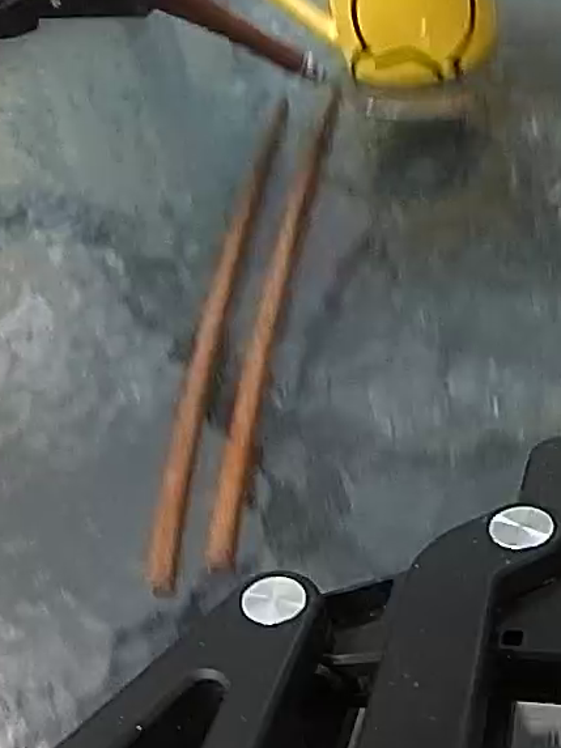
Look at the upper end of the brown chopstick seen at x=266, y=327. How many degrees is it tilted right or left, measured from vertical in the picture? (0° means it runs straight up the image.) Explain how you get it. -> Ends: upper x=336, y=85; lower x=219, y=572
Result: Right by 13°
